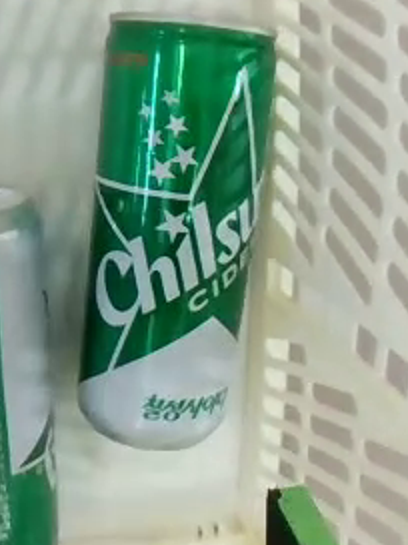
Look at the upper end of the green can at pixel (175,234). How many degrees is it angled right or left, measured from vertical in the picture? 7 deg right.
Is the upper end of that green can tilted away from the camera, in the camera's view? Nope.
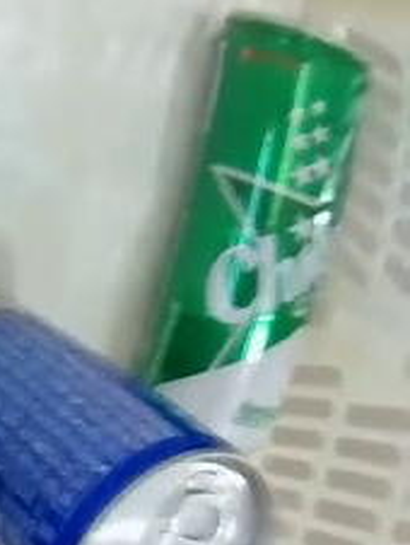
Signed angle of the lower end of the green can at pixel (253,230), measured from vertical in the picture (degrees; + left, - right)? 13
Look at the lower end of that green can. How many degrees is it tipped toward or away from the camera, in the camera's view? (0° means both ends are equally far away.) 1 deg away from the camera.
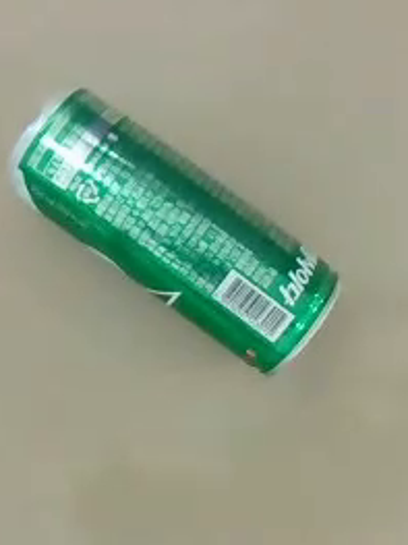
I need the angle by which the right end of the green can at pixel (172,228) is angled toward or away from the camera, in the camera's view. 0 deg.
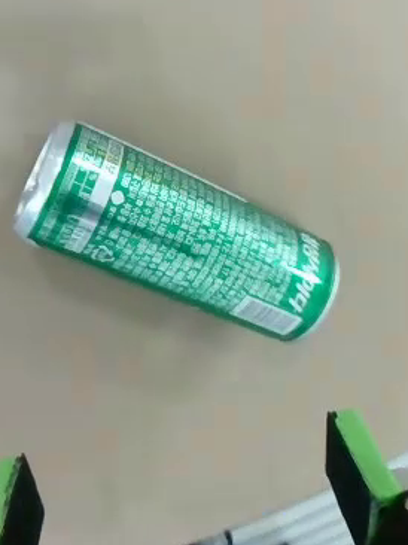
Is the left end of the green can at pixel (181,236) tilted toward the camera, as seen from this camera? Yep.
